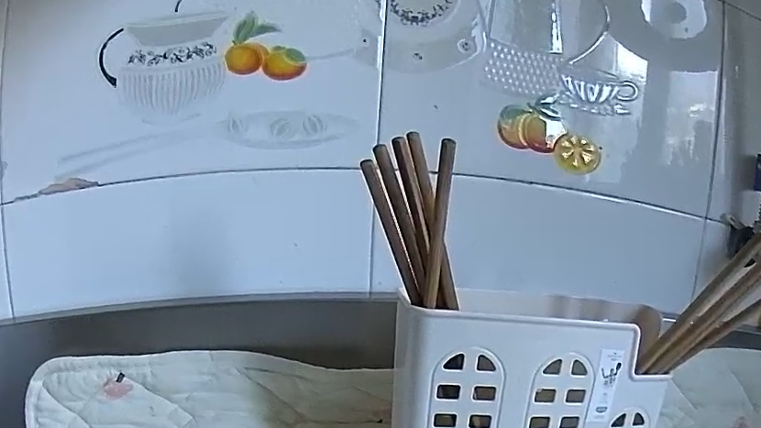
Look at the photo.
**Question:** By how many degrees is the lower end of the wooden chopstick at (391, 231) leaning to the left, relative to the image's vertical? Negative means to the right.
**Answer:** -19

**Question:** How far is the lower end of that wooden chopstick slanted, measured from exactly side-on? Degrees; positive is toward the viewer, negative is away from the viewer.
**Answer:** -21

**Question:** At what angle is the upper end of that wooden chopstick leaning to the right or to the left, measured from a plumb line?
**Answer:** 21° left

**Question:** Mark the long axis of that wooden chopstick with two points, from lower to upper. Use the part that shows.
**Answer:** (416, 303) and (366, 159)

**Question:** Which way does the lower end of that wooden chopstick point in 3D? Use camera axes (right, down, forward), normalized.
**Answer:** [0.31, 0.90, 0.31]

